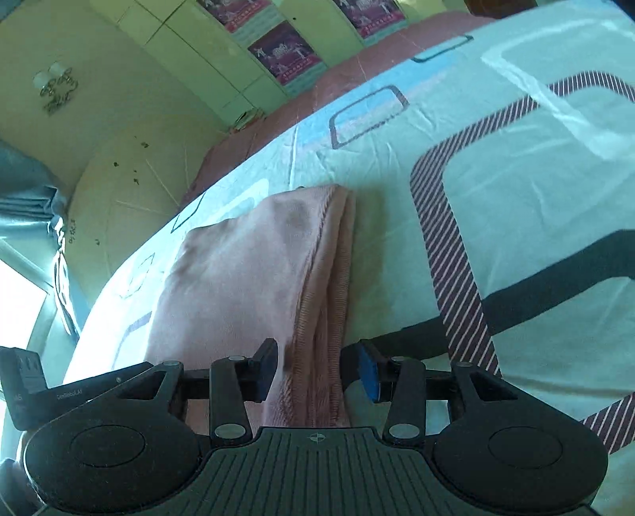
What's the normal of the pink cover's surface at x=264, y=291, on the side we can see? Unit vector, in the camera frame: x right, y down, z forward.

[-0.54, -0.54, -0.65]

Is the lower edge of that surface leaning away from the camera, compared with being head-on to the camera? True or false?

false

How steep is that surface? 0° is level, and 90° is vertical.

4 deg

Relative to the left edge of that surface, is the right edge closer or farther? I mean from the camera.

closer

